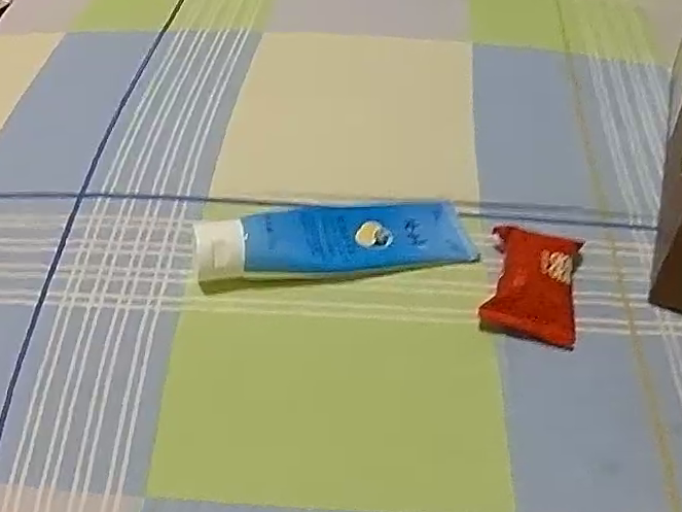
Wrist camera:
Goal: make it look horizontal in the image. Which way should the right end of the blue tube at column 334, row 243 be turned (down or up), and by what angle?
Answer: turn it down by 5 deg
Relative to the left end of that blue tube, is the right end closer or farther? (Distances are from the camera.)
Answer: farther
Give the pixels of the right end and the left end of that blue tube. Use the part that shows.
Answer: column 477, row 232 and column 191, row 256
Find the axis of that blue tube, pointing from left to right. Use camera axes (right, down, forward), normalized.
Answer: x=0.92, y=-0.08, z=0.37
